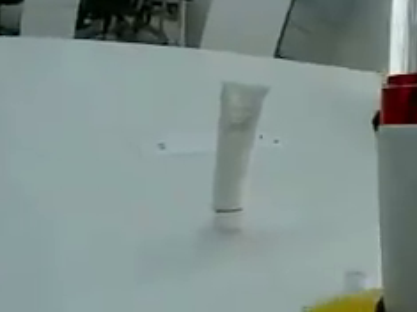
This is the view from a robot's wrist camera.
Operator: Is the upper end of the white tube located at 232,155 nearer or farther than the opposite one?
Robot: nearer
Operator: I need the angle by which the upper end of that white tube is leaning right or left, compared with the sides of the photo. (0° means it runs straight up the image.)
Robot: right by 7°
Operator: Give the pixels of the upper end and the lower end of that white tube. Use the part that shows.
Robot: 244,81 and 226,230
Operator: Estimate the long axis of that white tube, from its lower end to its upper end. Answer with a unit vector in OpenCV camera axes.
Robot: (0.09, -0.88, -0.47)
